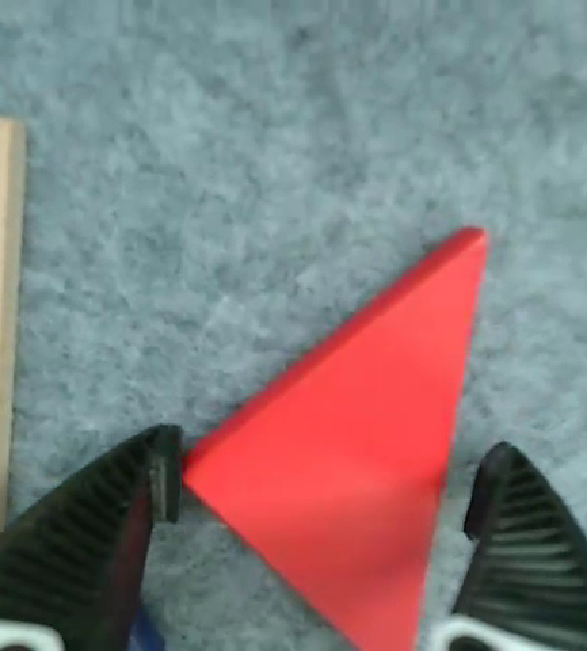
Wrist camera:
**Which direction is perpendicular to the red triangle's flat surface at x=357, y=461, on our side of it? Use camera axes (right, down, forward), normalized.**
x=0.15, y=0.34, z=-0.93

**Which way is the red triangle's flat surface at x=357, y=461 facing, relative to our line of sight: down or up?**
down

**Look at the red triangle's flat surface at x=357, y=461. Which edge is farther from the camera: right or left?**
right

